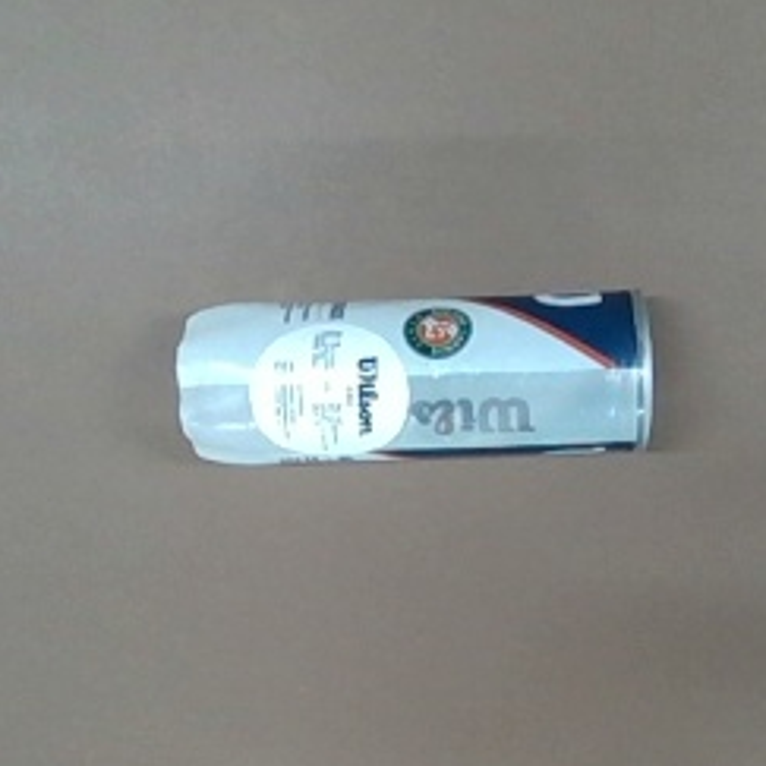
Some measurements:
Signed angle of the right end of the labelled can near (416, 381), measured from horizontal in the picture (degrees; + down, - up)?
-2
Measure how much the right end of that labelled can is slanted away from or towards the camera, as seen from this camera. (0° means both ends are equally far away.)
Towards by 3 degrees.
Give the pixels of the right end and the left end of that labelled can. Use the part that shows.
(651, 372) and (179, 390)
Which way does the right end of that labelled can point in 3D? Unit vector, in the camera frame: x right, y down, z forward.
(1.00, -0.04, -0.08)
